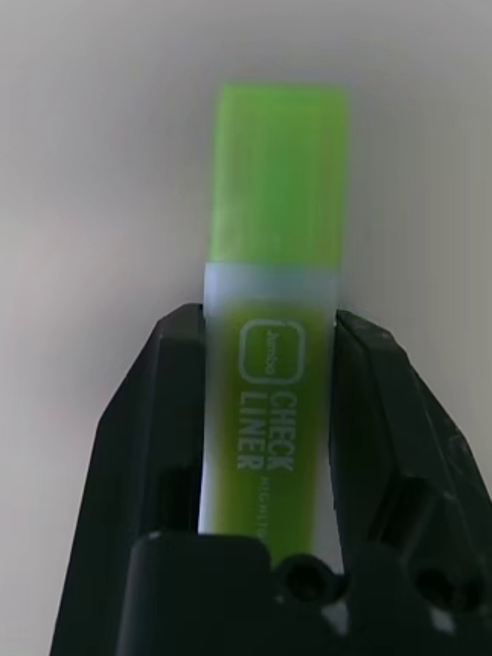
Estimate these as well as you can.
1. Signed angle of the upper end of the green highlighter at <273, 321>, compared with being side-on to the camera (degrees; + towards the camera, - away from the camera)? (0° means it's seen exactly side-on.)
5
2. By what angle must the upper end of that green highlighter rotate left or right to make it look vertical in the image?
turn it 5 degrees left
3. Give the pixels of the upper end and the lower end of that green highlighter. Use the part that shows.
<293, 85> and <251, 560>
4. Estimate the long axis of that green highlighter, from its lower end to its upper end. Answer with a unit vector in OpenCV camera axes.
(0.09, -0.99, -0.09)
